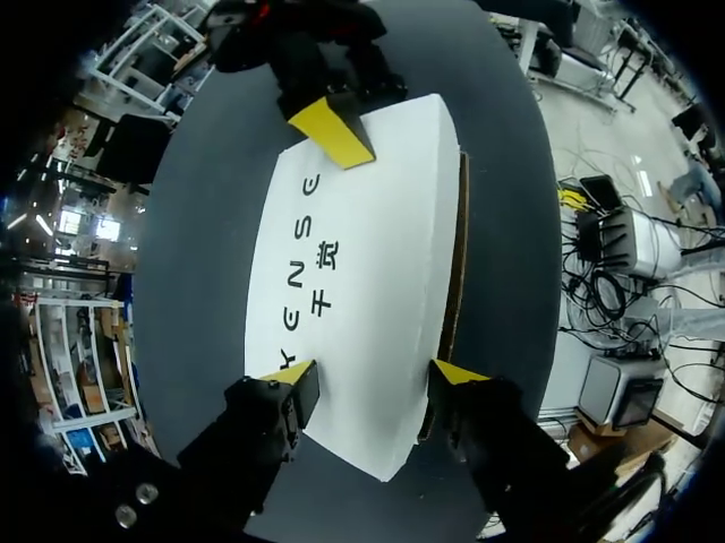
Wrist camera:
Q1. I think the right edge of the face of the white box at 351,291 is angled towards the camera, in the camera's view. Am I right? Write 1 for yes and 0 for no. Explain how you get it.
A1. Normal (right, down, forward): (-0.60, -0.07, -0.80)
Result: 1

